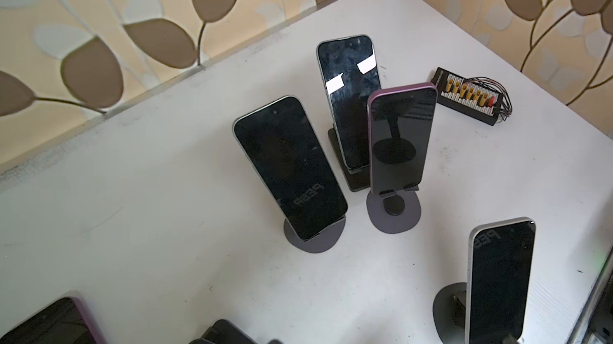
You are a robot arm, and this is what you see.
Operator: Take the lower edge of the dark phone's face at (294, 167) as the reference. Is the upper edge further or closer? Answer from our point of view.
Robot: Closer.
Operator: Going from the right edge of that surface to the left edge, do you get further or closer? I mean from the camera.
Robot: Closer.
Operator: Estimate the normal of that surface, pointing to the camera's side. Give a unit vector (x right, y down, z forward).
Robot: (0.32, 0.25, -0.91)
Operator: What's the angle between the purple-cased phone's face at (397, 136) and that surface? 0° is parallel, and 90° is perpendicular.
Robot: 33 degrees.
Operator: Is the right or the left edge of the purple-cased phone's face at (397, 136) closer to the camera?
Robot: The left edge.
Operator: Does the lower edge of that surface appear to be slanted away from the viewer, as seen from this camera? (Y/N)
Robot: Y
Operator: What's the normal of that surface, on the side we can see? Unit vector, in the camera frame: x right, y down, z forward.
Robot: (0.13, 0.72, -0.68)
